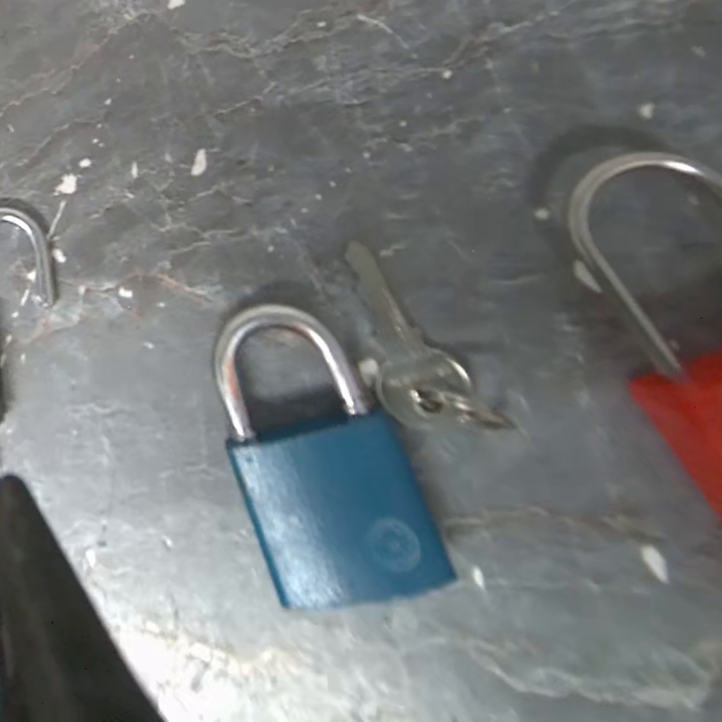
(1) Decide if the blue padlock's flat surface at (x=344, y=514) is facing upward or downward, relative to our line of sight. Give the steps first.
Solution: Normal (right, down, forward): (0.20, 0.10, -0.98)
Result: Downward.
